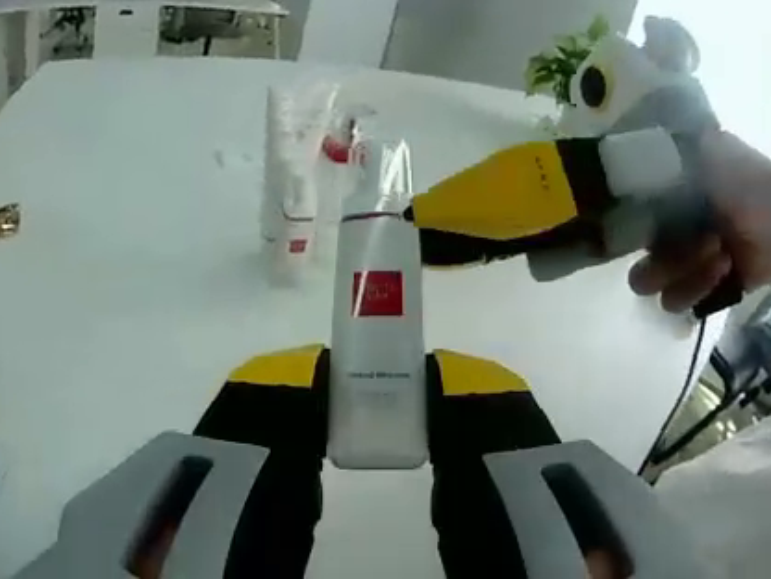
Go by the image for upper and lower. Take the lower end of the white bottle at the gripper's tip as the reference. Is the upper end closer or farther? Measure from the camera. farther
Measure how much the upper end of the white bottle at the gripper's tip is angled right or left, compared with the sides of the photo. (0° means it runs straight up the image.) 0°
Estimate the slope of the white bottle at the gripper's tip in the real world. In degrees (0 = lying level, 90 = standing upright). 19°
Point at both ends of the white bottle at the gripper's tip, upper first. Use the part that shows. (378,142) and (377,469)
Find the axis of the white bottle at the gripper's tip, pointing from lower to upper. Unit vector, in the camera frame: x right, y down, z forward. (-0.01, -0.90, 0.44)
